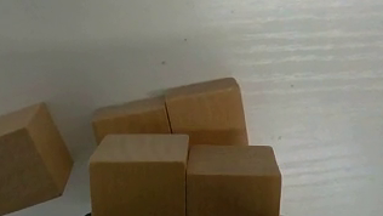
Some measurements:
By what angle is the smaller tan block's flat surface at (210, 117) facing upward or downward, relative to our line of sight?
16° down
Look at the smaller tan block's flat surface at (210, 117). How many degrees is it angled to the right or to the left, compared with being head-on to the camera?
7° right
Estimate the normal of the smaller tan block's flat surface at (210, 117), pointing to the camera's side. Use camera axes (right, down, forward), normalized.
[0.07, 0.25, -0.96]
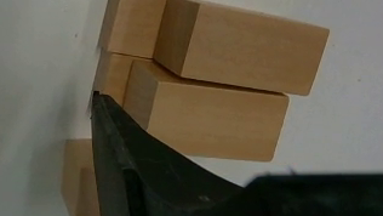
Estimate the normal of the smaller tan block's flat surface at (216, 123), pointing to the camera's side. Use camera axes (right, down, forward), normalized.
[0.43, 0.34, -0.84]
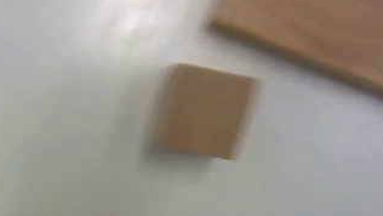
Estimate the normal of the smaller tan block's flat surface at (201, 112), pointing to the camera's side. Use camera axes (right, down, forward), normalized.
[0.12, 0.04, -0.99]
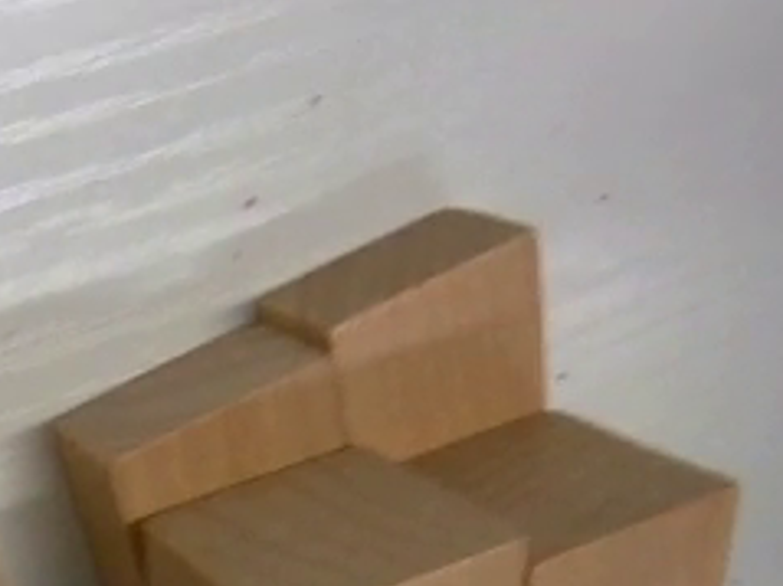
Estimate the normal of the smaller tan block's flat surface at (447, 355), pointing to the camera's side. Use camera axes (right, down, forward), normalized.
[0.60, 0.19, -0.78]
